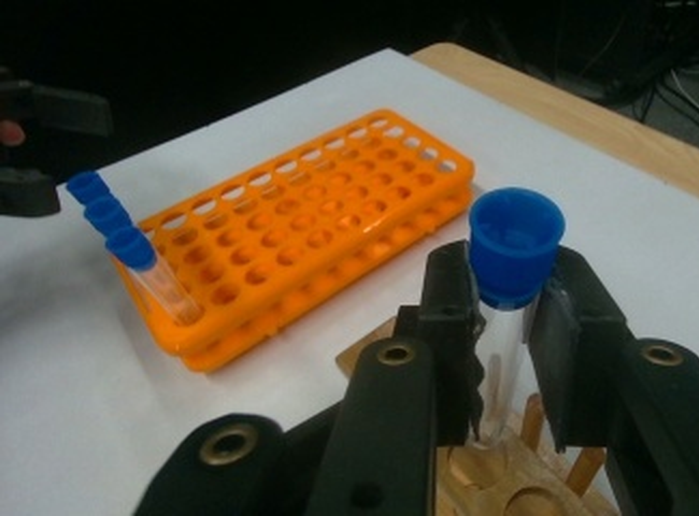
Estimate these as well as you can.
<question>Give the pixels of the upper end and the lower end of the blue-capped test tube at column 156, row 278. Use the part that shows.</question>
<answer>column 117, row 230 and column 192, row 323</answer>
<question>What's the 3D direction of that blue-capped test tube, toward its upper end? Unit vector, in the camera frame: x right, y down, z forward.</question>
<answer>x=-0.14, y=-0.61, z=-0.78</answer>
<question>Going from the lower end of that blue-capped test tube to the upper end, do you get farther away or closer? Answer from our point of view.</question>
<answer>closer</answer>
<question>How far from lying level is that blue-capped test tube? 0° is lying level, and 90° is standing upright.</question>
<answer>84 degrees</answer>
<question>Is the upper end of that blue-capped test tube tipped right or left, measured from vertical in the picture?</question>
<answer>left</answer>
